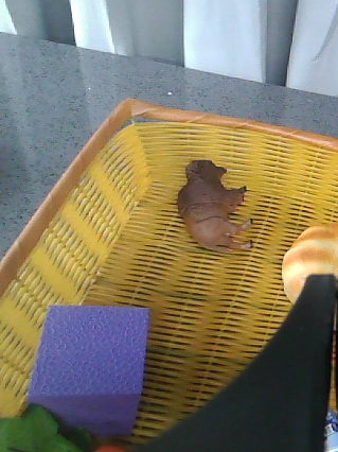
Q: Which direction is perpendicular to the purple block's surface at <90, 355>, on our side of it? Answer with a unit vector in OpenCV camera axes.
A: x=0.12, y=-0.66, z=-0.74
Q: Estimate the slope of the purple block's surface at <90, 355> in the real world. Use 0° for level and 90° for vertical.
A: 8°.
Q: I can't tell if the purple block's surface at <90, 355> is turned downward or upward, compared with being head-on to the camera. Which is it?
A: Up.
